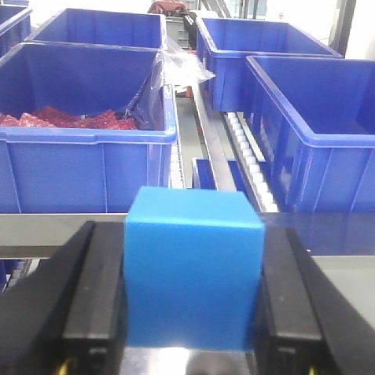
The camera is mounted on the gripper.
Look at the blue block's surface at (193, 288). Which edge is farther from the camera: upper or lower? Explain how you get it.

Normal (right, down, forward): (-0.01, 0.51, -0.86)
Result: Lower.

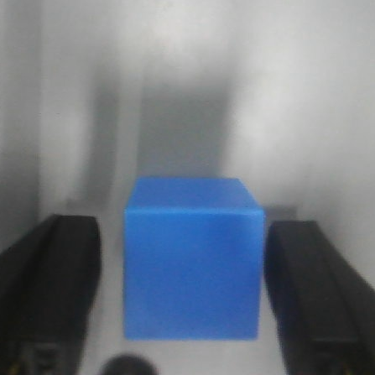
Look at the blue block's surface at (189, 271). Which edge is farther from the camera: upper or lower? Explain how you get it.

Normal (right, down, forward): (0.06, 0.22, -0.97)
Result: Lower.

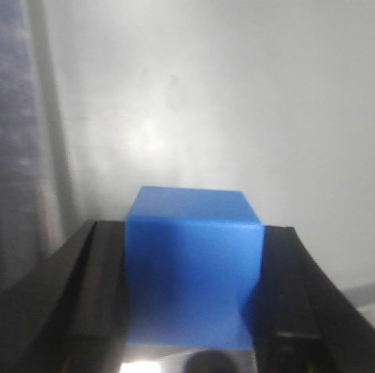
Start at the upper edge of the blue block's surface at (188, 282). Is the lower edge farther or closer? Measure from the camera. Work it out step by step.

Normal (right, down, forward): (-0.06, 0.31, -0.95)
Result: Farther.

